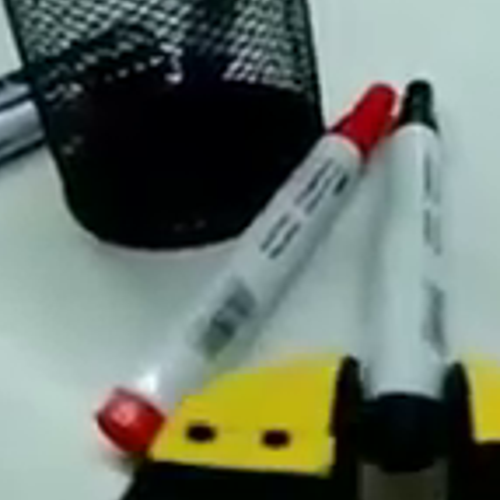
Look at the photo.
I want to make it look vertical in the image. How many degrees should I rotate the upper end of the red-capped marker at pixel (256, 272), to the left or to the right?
Turn it 37 degrees left.

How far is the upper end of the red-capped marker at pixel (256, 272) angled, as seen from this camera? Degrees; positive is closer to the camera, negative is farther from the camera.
-37

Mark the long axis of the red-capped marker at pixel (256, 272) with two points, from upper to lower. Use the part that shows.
(391, 89) and (120, 450)

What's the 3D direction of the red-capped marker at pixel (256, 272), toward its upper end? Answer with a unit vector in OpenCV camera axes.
[0.51, -0.65, 0.56]

